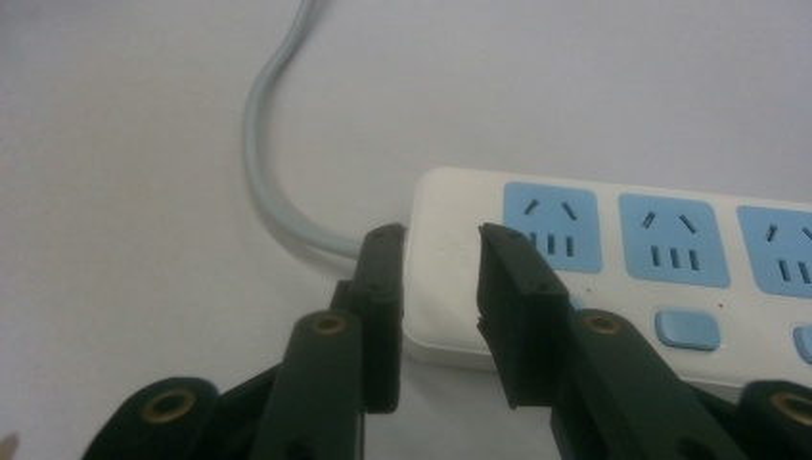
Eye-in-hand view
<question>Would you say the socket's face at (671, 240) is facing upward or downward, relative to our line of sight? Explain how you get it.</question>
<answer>Normal (right, down, forward): [-0.02, -0.47, -0.88]
Result: upward</answer>
